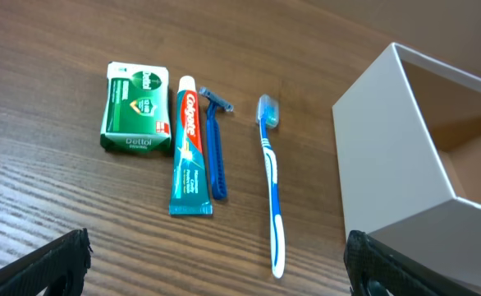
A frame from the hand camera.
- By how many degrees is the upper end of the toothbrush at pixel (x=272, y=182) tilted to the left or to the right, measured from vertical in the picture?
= 5 degrees to the left
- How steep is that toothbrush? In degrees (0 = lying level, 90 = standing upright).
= 0 degrees
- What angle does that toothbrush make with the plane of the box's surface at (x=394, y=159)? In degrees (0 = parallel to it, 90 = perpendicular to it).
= 8 degrees
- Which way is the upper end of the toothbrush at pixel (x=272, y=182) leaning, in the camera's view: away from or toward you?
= Away from me
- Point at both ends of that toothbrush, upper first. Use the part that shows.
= (x=263, y=94) and (x=280, y=278)
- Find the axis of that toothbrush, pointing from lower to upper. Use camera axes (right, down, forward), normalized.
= x=-0.01, y=-0.81, z=0.59
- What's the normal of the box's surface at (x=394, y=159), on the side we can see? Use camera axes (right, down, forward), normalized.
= x=-0.94, y=-0.29, z=-0.18
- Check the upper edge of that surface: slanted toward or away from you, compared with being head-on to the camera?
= Away from me
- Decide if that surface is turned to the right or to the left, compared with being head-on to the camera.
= To the left
